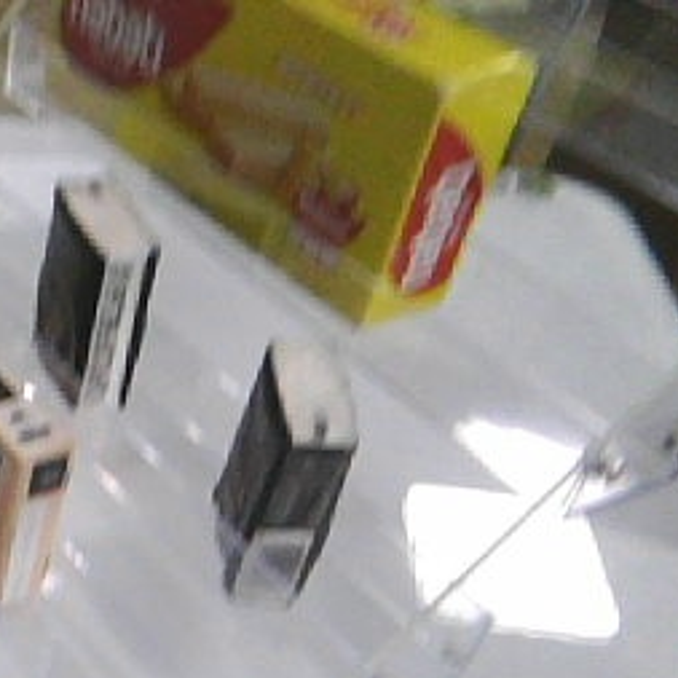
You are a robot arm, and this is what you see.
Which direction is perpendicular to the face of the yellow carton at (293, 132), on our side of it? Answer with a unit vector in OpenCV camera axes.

[-0.72, 0.24, -0.65]

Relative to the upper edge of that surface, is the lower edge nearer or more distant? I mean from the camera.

More distant.

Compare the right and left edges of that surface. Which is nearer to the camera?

Right.

